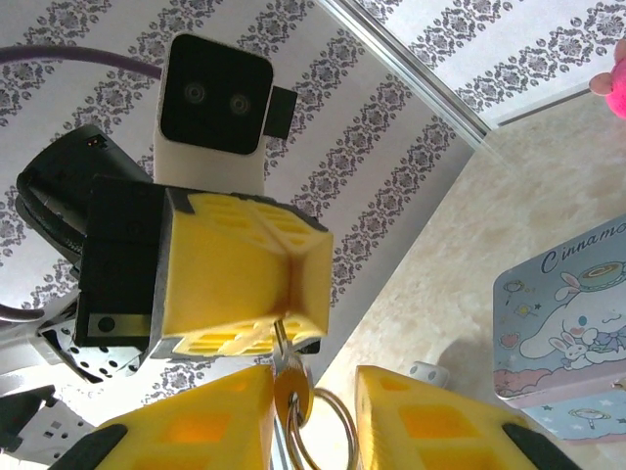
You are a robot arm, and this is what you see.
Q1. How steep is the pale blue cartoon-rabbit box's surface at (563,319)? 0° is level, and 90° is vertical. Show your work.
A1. Normal (right, down, forward): [-0.78, -0.60, -0.19]
Up: [-0.78, -0.60, -0.18]
Result: 1 degree

